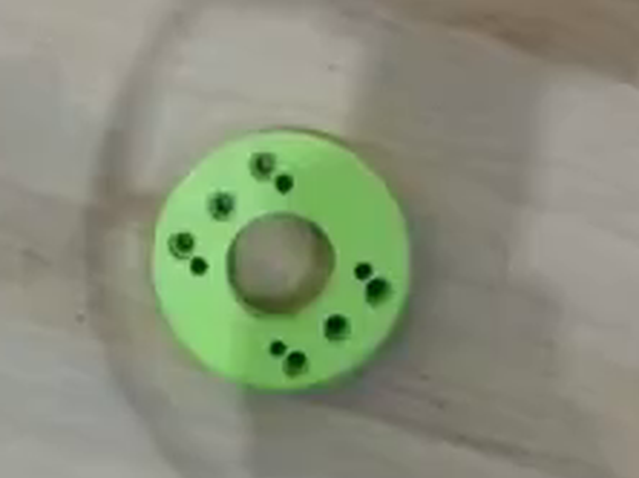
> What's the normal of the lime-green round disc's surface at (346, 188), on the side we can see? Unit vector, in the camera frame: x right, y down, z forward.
(0.04, 0.14, -0.99)
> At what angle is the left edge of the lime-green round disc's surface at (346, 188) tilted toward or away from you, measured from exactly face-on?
4° toward.
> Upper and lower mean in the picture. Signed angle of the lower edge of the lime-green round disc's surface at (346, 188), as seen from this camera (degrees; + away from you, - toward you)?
6
